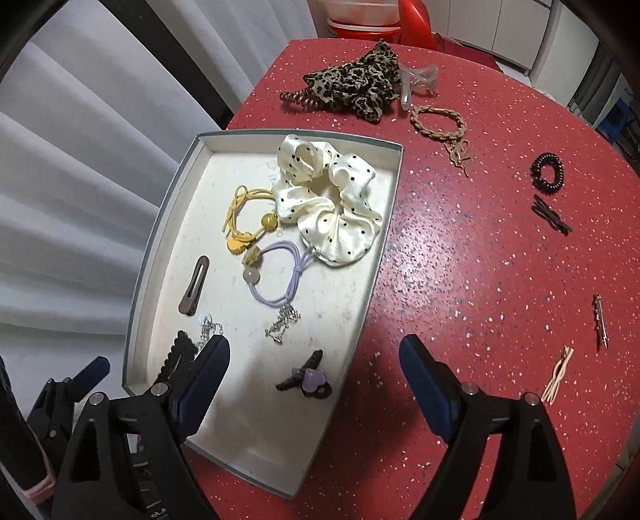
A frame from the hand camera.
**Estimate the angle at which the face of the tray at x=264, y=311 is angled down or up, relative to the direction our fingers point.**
25 deg up.

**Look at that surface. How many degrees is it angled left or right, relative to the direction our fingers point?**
15 deg left.

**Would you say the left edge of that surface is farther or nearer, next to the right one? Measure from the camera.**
Farther.

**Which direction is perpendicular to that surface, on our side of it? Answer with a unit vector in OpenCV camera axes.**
x=-0.21, y=-0.22, z=-0.95

